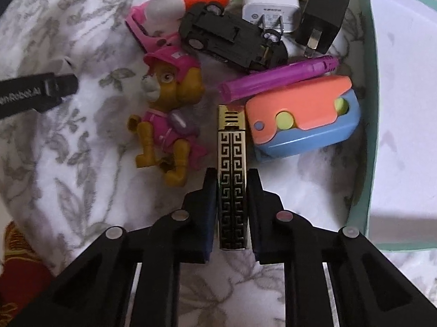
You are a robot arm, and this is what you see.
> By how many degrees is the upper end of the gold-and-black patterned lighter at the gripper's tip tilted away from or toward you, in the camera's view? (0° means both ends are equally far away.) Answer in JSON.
{"direction": "away", "degrees": 2}
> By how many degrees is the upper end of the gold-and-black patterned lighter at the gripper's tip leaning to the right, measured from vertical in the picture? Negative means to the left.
-1
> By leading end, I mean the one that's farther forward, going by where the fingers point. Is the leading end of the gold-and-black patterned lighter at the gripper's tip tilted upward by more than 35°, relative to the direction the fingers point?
yes
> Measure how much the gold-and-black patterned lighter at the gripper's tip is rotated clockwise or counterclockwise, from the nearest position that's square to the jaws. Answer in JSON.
{"direction": "CCW", "degrees": 1}
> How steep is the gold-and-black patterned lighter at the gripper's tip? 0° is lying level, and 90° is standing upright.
1°
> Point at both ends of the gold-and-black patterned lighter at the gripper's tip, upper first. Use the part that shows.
<231, 105> and <232, 249>
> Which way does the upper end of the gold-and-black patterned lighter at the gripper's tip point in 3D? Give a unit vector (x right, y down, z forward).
x=0.00, y=-1.00, z=0.09
